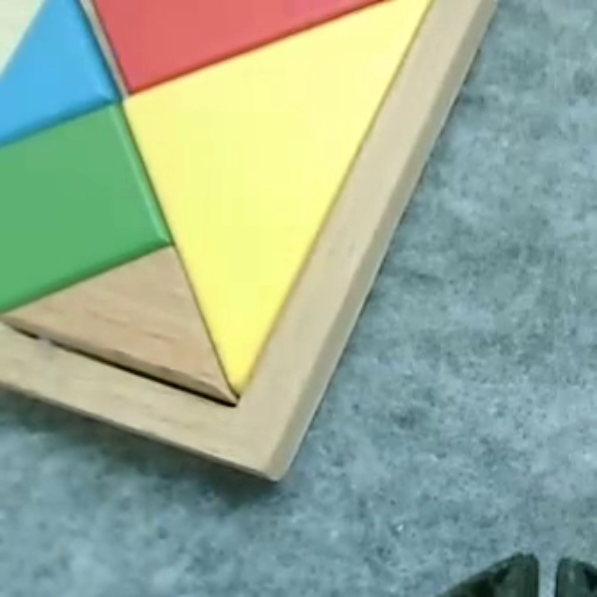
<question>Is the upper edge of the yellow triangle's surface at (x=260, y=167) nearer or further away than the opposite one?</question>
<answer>further away</answer>
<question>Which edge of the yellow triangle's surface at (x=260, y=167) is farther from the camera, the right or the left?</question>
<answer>left</answer>
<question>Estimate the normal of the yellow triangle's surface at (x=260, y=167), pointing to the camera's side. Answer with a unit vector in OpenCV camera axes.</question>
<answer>(-0.29, -0.41, -0.86)</answer>
